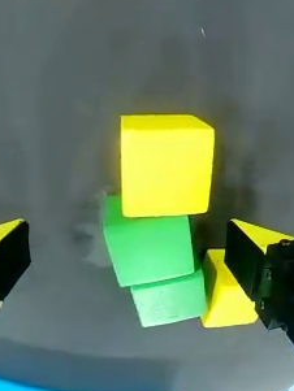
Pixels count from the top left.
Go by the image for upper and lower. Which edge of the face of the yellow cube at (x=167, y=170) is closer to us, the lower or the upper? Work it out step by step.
Normal (right, down, forward): [0.01, 0.48, -0.88]
Result: Upper.

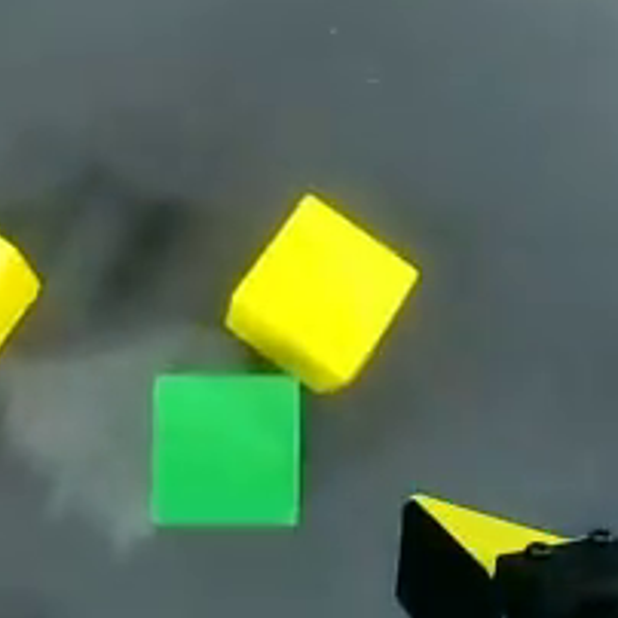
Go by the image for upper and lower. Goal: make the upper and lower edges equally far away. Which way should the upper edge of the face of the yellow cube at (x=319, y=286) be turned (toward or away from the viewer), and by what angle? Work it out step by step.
Normal (right, down, forward): [0.09, -0.13, -0.99]
Result: Turn it 10 deg toward the viewer.

